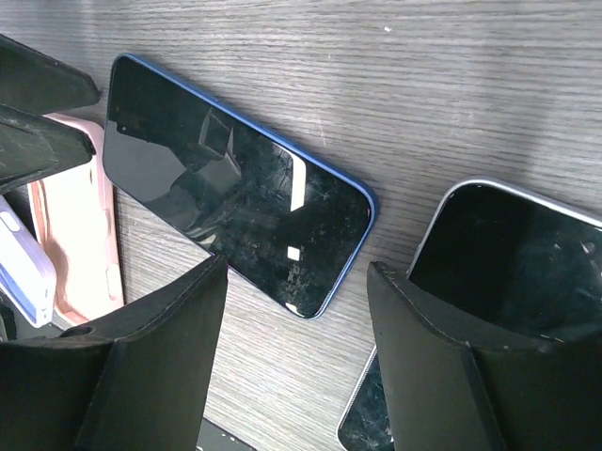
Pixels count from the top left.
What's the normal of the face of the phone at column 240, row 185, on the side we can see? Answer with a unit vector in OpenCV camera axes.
[-0.46, 0.29, -0.84]

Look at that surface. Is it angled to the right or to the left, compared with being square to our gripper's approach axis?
Left.

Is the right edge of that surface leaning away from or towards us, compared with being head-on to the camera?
Towards.

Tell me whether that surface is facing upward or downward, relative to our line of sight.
Down.

